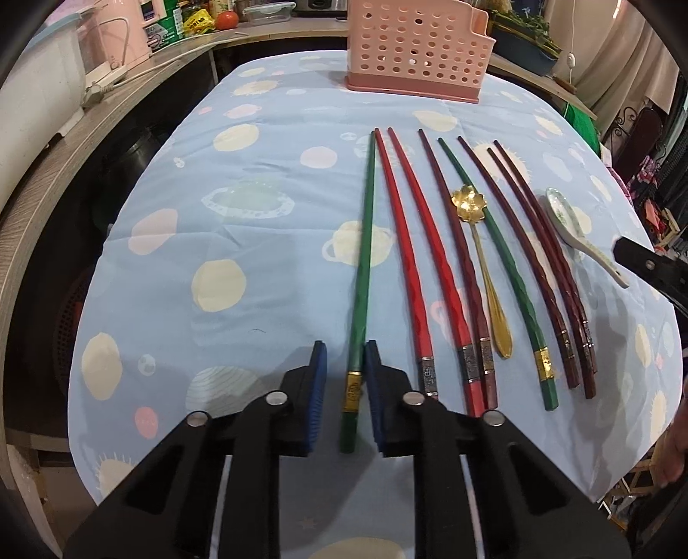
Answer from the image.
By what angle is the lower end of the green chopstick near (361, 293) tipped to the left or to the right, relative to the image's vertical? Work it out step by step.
Ends: lower (345, 453); upper (372, 132)
Result: 5° to the left.
